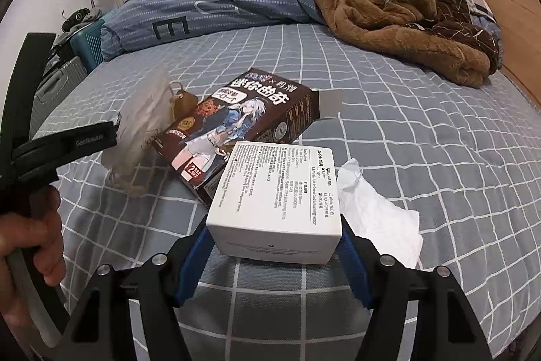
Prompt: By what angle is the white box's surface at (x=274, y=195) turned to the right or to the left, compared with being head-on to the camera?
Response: 1° right

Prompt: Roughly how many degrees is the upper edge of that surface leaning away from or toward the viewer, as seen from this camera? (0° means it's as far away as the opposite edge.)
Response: 39° away

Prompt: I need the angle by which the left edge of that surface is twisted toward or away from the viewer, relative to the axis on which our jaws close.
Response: 1° toward

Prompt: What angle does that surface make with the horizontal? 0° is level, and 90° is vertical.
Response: 8°

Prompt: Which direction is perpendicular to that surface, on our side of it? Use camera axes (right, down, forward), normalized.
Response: x=0.00, y=-0.68, z=-0.74

